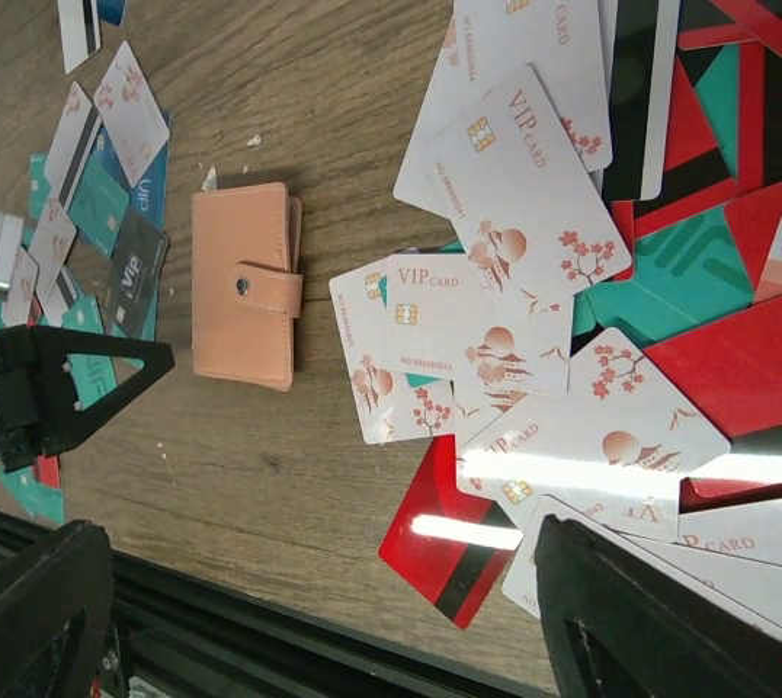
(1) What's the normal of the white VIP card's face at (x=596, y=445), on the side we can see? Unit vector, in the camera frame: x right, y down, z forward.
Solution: [-0.56, 0.16, -0.81]
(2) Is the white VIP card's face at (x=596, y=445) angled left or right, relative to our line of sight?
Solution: Left.
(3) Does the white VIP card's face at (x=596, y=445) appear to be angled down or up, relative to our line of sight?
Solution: Down.
